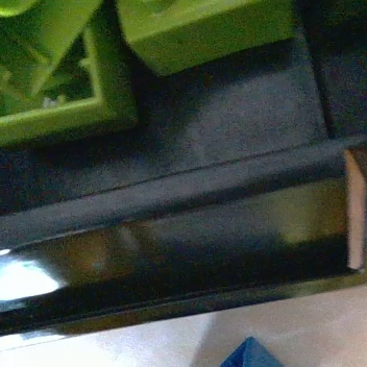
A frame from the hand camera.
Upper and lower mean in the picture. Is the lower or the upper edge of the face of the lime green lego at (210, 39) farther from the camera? lower
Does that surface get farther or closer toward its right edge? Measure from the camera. farther
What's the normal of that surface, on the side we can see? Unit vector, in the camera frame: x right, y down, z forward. [0.18, 0.96, -0.22]
